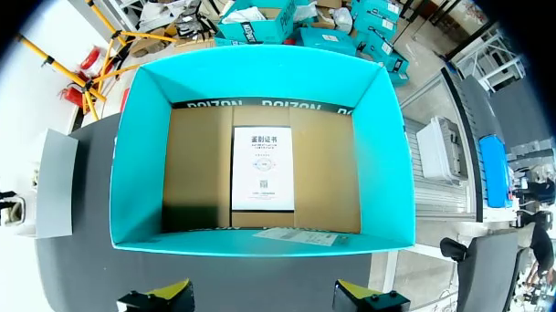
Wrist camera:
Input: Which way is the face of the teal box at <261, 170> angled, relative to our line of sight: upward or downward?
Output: Upward
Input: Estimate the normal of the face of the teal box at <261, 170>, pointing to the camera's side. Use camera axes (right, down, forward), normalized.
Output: (0.07, -0.29, -0.96)
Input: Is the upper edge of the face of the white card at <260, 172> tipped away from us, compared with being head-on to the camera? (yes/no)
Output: Yes
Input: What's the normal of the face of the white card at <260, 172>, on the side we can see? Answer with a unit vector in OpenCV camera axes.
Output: (0.07, -0.29, -0.96)
